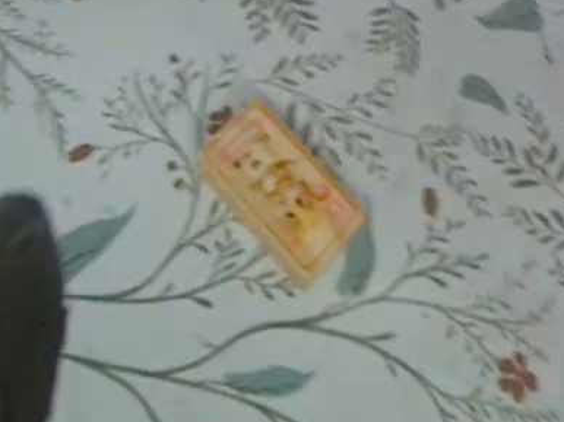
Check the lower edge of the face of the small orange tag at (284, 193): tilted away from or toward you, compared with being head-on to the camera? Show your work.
Normal (right, down, forward): (0.08, -0.35, -0.93)
Result: Toward.
